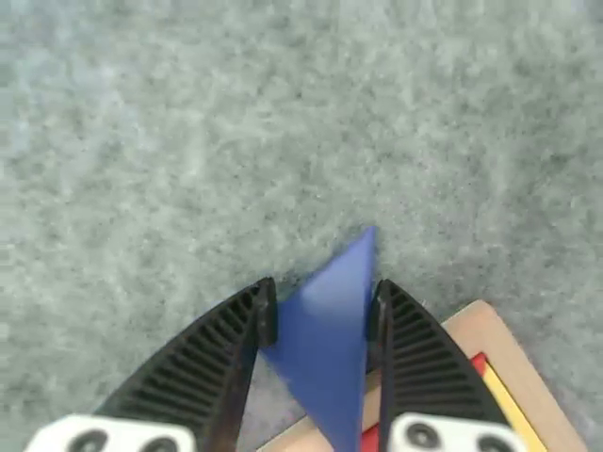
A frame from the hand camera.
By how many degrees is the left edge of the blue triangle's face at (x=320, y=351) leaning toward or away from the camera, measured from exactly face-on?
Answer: 9 degrees away from the camera
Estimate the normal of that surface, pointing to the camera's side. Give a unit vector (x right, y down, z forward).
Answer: (-0.18, 0.07, -0.98)
